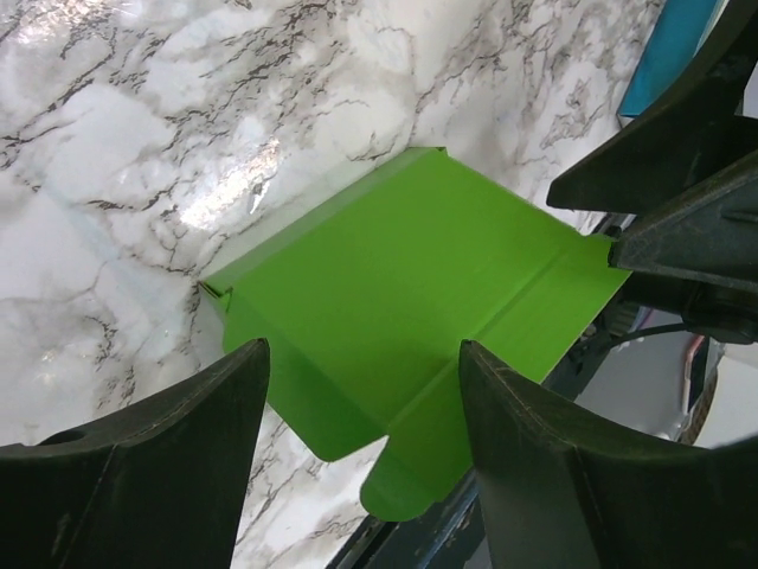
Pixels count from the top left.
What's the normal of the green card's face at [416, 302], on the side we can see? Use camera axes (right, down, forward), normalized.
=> (0.05, -0.61, -0.79)
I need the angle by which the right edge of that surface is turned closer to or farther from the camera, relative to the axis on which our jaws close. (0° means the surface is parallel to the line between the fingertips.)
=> 3 deg farther
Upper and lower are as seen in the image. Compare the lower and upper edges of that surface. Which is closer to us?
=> lower
